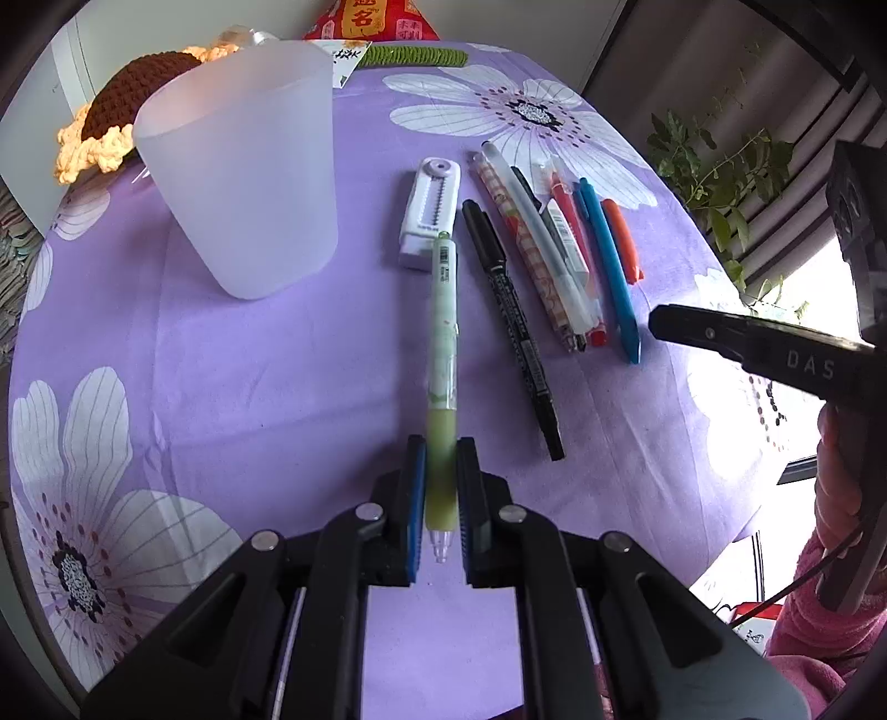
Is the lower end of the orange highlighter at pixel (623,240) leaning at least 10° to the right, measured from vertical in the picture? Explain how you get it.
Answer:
Ends: lower (637,284); upper (607,198)
Result: Yes.
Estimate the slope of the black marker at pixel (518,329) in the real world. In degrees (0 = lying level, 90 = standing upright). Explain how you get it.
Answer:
Ends: upper (468,201); lower (559,460)
Axis, lower to upper (right, down, forward): (-0.25, -0.93, 0.28)
Up: (0.17, -0.35, -0.92)
Result: 1°.
